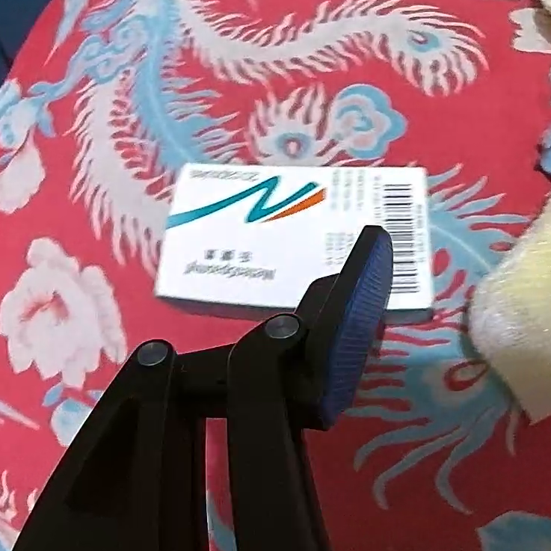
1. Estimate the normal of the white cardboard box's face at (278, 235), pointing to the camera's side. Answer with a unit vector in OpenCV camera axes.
[-0.23, -0.31, -0.92]
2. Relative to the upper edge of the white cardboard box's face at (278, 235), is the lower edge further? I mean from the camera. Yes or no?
No.
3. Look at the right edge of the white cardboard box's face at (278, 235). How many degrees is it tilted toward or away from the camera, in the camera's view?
14° toward.
